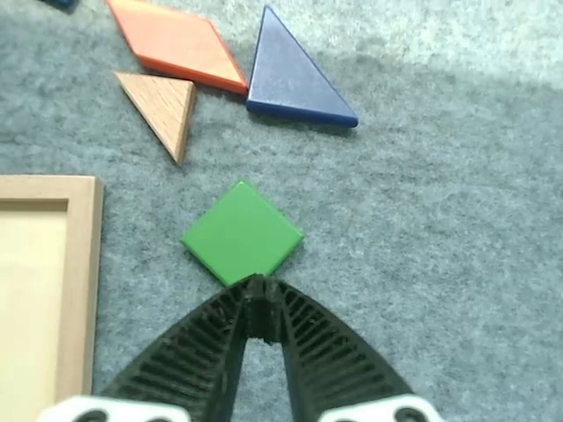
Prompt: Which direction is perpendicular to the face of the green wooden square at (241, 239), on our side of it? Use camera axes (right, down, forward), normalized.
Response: [0.02, -0.18, -0.98]

